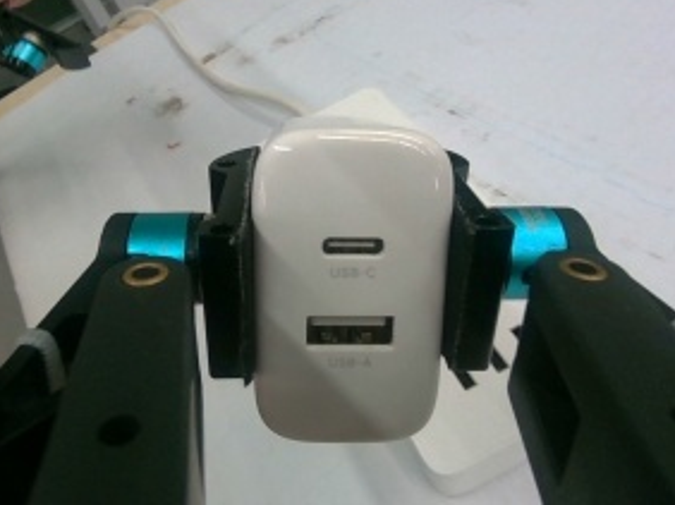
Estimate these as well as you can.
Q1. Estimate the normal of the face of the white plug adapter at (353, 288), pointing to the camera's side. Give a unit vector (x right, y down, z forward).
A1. (0.05, 0.29, -0.96)

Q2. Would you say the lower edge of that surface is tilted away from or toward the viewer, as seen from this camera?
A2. Away.

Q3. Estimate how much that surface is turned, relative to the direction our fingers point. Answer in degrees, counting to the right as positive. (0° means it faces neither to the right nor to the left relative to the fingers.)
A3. -2

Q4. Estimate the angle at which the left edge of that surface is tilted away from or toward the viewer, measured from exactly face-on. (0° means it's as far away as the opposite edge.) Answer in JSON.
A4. {"direction": "toward", "degrees": 5}

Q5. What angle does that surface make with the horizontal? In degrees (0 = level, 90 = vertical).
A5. 55 degrees.

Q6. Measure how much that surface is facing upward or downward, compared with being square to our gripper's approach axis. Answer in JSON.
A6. {"direction": "up", "degrees": 5}

